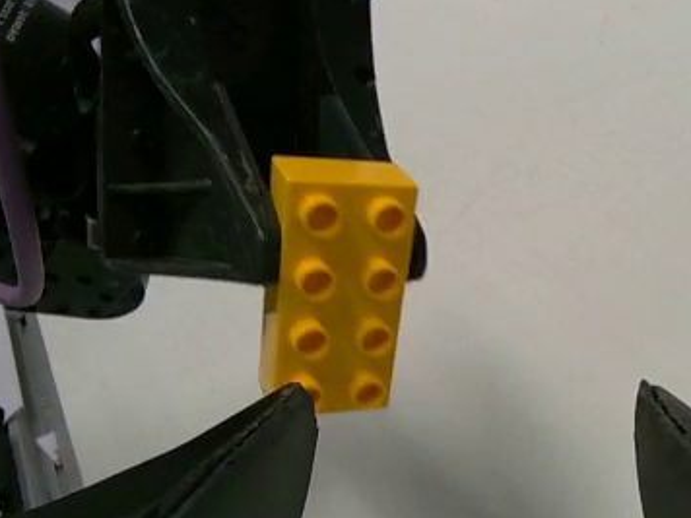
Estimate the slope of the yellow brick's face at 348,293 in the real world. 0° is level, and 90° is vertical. 75°
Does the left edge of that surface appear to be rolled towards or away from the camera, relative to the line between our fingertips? towards the camera
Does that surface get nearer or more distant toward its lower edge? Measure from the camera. more distant
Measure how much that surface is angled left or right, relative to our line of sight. 12° right
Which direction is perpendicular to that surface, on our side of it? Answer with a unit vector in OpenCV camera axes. x=0.19, y=0.35, z=-0.92
